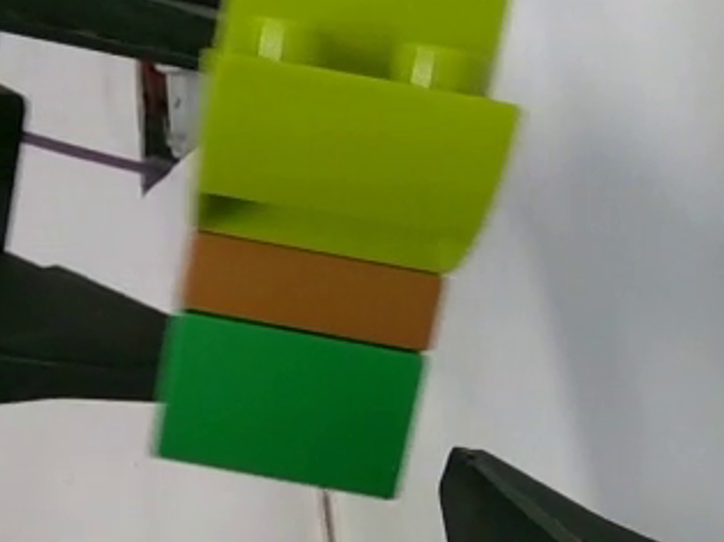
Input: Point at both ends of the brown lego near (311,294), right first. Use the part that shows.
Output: (437,316) and (187,272)
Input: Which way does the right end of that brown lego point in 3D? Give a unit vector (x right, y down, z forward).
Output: (0.97, 0.18, 0.16)
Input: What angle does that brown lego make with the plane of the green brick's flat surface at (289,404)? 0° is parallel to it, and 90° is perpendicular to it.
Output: 0 degrees
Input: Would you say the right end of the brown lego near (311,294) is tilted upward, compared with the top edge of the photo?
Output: No
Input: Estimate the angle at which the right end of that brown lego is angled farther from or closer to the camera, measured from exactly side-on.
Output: Farther from the camera by 6 degrees
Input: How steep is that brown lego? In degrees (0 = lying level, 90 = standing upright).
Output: 56 degrees
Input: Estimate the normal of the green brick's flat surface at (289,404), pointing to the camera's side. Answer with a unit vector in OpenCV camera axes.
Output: (0.13, 0.15, -0.98)
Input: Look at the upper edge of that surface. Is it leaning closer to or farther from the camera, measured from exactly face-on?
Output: Closer to the camera
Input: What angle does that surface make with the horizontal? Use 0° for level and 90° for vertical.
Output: 58 degrees
